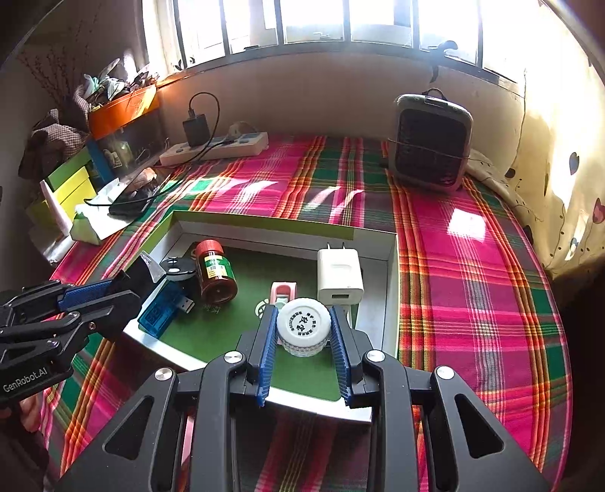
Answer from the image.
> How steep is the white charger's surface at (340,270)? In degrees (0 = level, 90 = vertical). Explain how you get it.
Normal (right, down, forward): [-0.01, -0.71, -0.70]
Up: [-0.06, -0.71, -0.71]
Result: 3 degrees
